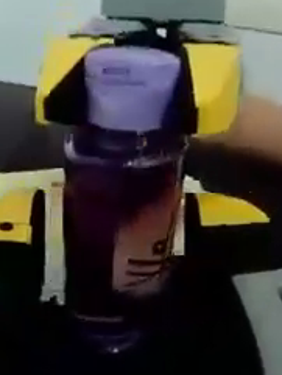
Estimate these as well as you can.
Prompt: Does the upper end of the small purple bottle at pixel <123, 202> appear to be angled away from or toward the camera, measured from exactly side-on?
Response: toward

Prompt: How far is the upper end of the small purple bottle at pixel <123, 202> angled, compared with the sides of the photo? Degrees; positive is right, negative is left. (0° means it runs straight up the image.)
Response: 6

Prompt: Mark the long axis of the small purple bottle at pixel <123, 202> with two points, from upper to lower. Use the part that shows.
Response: <136, 47> and <105, 352>

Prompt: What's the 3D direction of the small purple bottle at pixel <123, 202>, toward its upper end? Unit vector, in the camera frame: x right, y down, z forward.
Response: x=0.09, y=-0.91, z=-0.41

